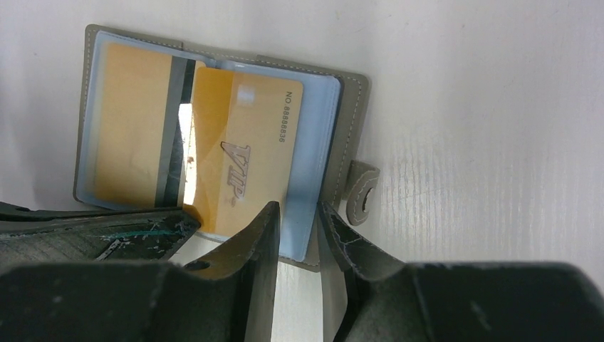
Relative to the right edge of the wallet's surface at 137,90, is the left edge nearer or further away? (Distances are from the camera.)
further away
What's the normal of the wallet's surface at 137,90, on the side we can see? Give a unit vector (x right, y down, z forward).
(-0.15, 0.15, -0.98)
